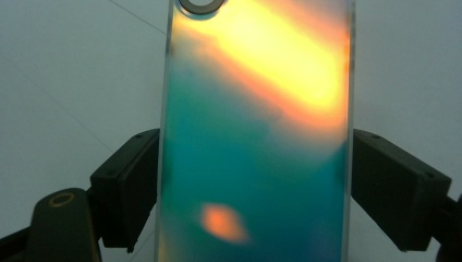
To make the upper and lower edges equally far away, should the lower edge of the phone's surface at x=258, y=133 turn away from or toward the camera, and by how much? Turn it 3° away from the camera.
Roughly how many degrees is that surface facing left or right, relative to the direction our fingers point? 2° left.
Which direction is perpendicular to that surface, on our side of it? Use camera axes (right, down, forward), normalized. [-0.03, -0.06, -1.00]
